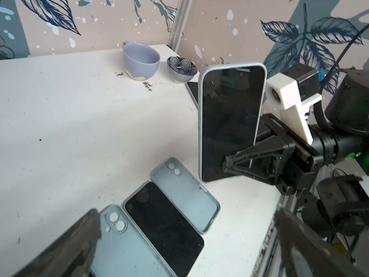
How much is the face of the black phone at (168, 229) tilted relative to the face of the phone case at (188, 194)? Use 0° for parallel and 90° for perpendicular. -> 2°
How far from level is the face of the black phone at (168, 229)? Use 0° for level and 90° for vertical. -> 3°
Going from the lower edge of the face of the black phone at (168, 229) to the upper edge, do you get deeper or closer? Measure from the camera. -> Deeper
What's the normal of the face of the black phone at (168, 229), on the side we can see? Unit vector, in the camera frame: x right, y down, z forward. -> x=0.34, y=-0.59, z=-0.73
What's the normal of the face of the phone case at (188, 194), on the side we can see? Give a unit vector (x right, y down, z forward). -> x=0.32, y=-0.62, z=-0.72
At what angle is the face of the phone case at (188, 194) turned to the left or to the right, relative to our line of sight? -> Right by 22°
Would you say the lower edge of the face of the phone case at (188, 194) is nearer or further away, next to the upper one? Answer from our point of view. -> Nearer
